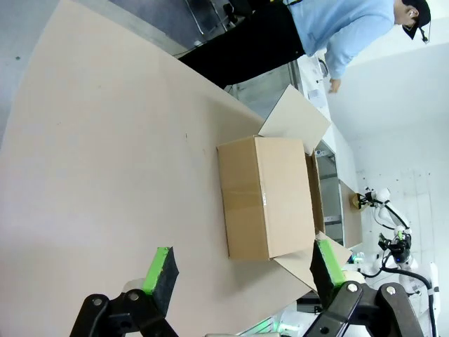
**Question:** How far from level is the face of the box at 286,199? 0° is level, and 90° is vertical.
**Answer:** 14 degrees

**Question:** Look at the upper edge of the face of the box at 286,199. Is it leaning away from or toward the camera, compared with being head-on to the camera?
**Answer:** away from the camera

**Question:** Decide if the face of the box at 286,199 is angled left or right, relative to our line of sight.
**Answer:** right

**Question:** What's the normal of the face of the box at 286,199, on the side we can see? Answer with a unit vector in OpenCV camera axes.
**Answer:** x=0.61, y=-0.19, z=-0.77

